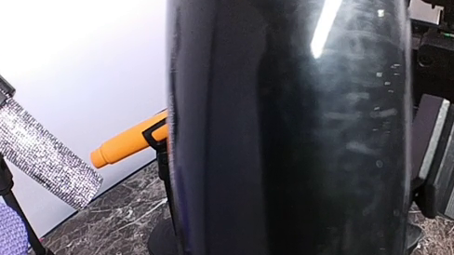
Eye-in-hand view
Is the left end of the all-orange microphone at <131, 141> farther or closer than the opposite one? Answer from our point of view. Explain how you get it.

Ends: left <92, 162>; right <170, 121>
Axis, right to left (right, down, forward): [-0.92, 0.37, 0.10]
Result: Farther.

